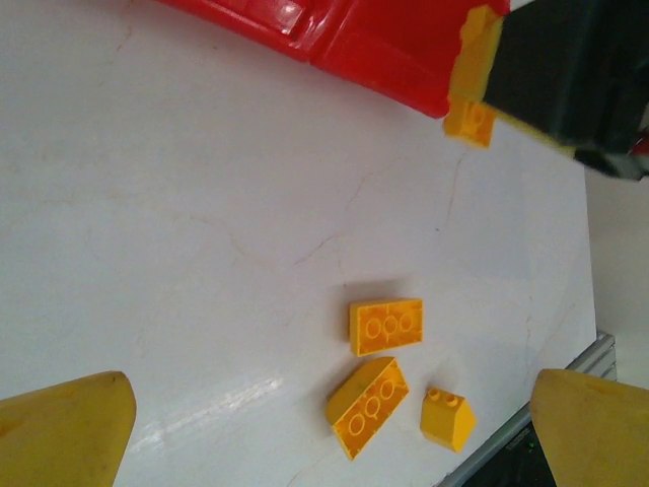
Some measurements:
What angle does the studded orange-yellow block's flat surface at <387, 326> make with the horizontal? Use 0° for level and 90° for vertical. 2°.
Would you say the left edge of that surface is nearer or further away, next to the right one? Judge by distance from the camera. Nearer.
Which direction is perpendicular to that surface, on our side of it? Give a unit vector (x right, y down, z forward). x=0.59, y=0.00, z=-0.81
